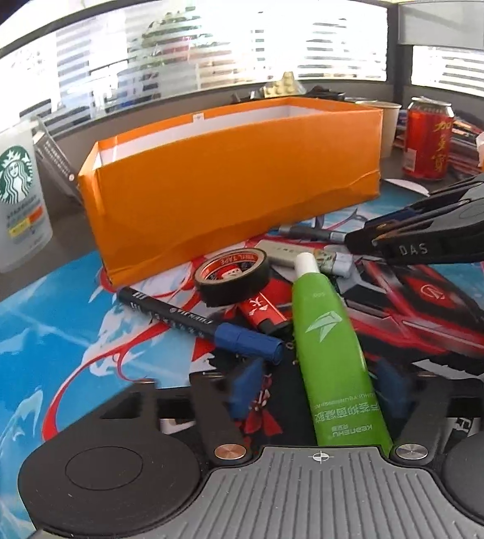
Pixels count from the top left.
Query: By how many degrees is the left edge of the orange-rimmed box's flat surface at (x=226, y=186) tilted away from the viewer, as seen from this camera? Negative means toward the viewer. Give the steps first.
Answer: Normal (right, down, forward): x=0.37, y=0.47, z=-0.80
Result: -19
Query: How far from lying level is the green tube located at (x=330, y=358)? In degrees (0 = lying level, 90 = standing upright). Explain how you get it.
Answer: Ends: upper (x=303, y=253); lower (x=359, y=463)
Axis, lower to upper (right, down, forward): x=0.02, y=-0.57, z=0.82
Up: x=-0.16, y=-0.80, z=-0.58
Result: 1°
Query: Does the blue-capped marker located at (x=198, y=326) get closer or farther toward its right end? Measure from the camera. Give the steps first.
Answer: Ends: right (x=282, y=356); left (x=117, y=292)
Axis, left to right (right, down, forward): x=0.82, y=0.19, z=-0.54
Result: closer
